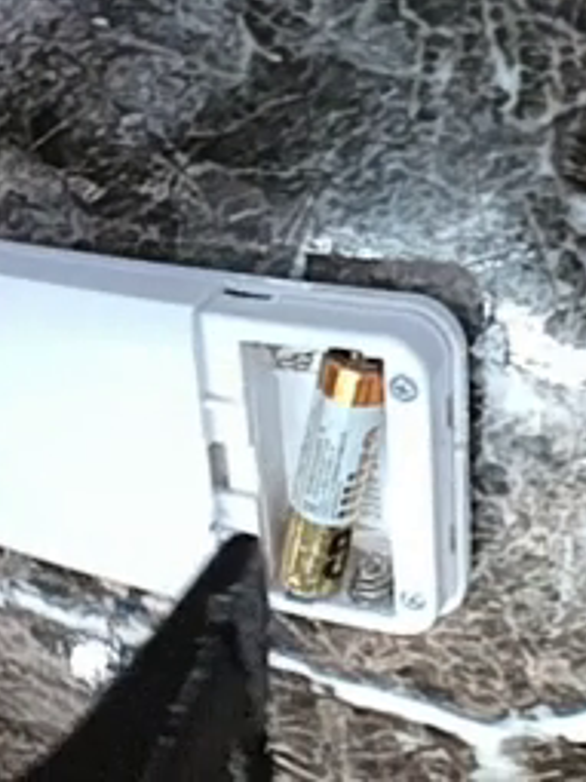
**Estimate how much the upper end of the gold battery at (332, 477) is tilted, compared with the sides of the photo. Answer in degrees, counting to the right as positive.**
13

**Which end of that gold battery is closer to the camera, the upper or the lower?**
upper

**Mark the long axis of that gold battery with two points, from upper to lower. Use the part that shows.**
(360, 356) and (303, 598)

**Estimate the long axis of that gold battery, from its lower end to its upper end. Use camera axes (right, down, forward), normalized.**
(0.18, -0.83, -0.54)

